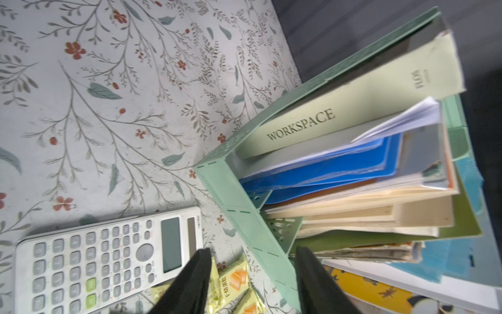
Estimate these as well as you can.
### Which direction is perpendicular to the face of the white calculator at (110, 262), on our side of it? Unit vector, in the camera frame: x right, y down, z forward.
[0.64, -0.17, -0.75]

